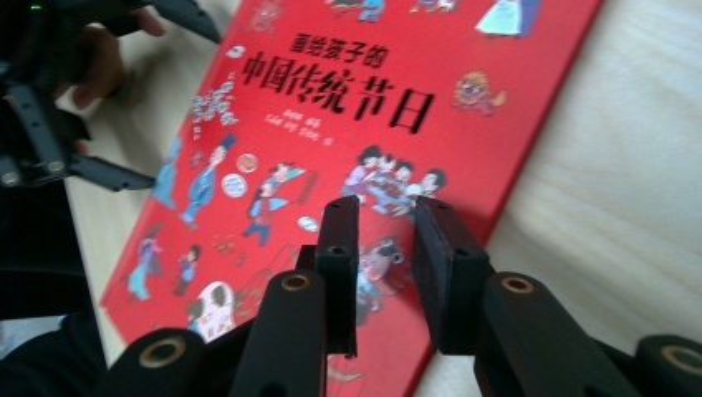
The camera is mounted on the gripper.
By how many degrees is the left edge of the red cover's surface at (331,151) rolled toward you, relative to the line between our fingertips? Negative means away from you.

-30

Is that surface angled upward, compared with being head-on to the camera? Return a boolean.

true

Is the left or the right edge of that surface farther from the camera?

left

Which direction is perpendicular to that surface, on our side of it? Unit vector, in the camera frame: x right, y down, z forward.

[-0.50, -0.23, -0.84]

